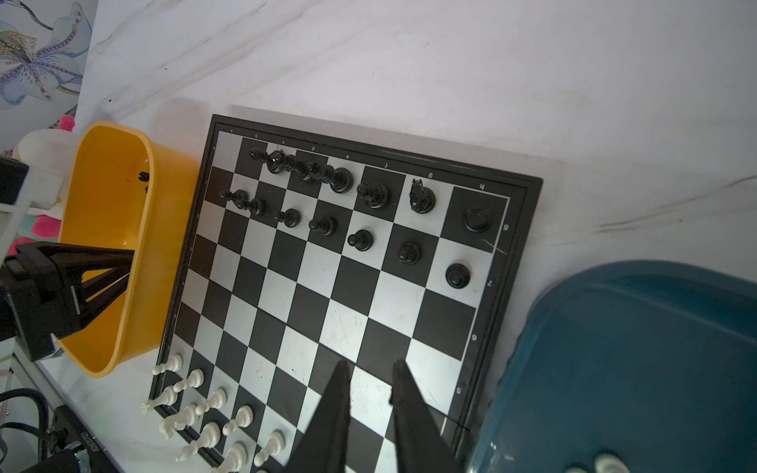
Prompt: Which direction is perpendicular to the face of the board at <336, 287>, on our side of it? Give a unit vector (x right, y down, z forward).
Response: [-0.35, -0.02, -0.93]

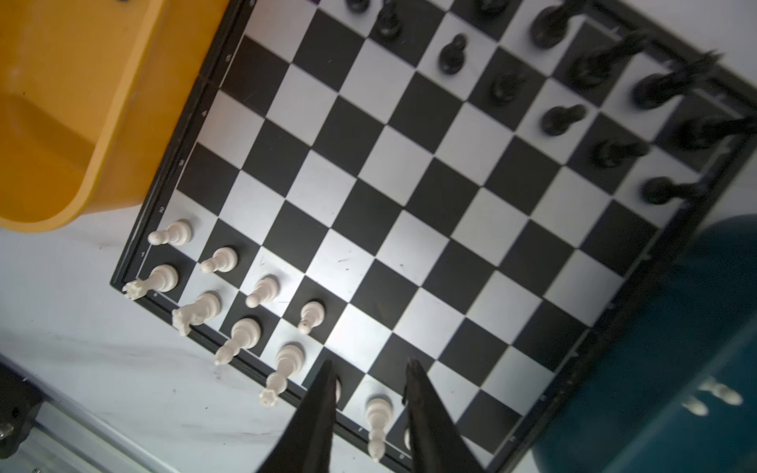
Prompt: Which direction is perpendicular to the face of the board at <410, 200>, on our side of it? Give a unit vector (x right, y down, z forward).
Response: [-0.04, 0.16, -0.99]

